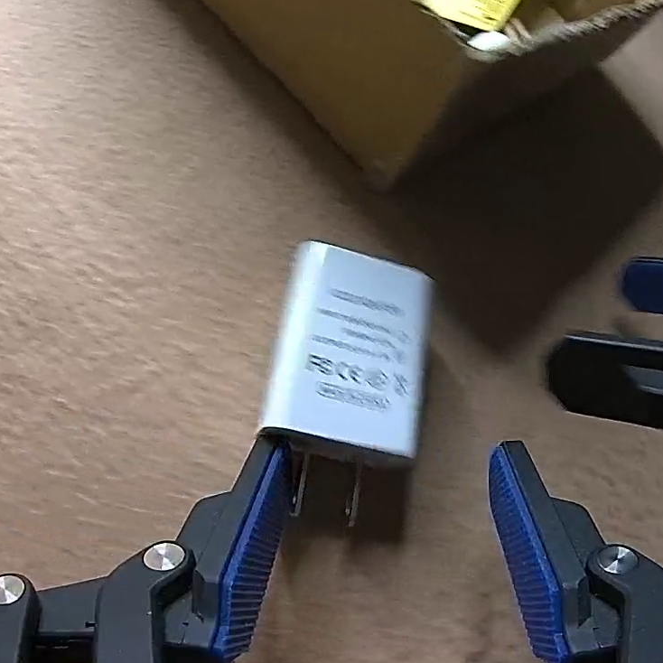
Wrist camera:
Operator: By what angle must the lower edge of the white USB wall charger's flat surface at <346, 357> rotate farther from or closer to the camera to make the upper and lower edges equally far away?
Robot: Turn it farther from the camera by 23°
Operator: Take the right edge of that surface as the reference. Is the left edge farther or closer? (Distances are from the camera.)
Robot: Closer
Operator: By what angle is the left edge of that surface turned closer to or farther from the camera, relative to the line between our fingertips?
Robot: Closer by 18°
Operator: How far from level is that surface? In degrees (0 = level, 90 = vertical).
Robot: 7°
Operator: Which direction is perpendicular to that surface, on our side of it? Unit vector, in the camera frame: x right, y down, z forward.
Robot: [0.24, -0.41, -0.88]
